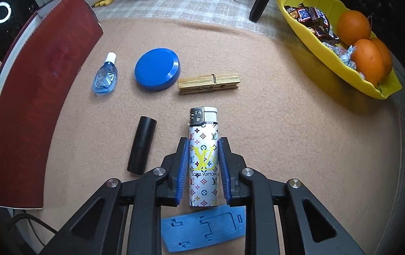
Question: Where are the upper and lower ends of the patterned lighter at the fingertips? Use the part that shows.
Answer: <200, 106> and <205, 206>

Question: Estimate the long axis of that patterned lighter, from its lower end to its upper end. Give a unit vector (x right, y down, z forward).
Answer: (-0.05, -0.99, 0.16)

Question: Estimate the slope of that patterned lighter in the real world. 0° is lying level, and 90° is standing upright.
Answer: 5°

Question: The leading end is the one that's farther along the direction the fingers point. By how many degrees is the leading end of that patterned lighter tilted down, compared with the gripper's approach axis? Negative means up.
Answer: -57

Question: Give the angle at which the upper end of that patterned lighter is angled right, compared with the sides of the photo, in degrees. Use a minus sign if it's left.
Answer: -3

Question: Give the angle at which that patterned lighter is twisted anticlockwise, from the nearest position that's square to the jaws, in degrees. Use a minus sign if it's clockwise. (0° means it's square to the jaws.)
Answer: 4

